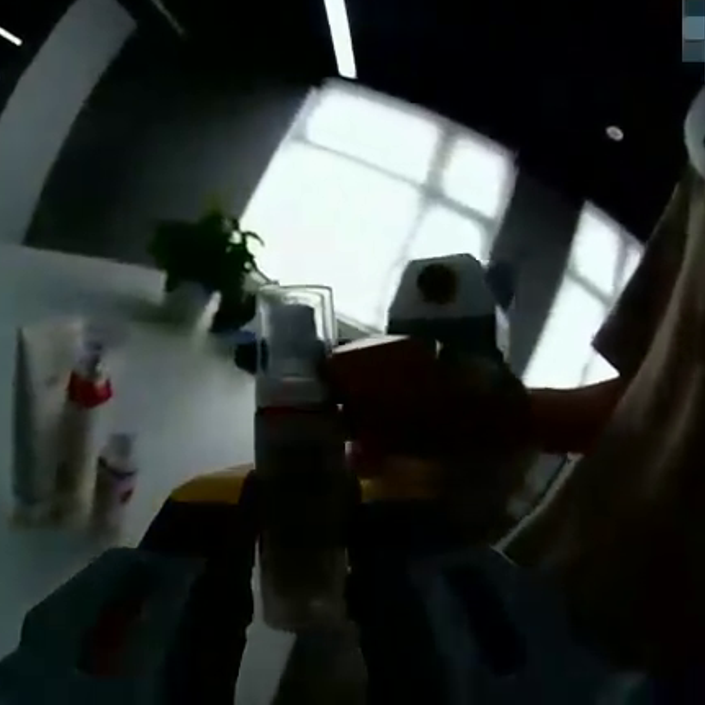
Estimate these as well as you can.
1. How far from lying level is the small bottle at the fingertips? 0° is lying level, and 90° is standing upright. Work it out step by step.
Ends: lower column 311, row 629; upper column 290, row 287
Axis, upper to lower (right, down, forward): [0.11, 0.96, -0.26]
Up: [0.45, -0.88, -0.13]
Result: 50 degrees
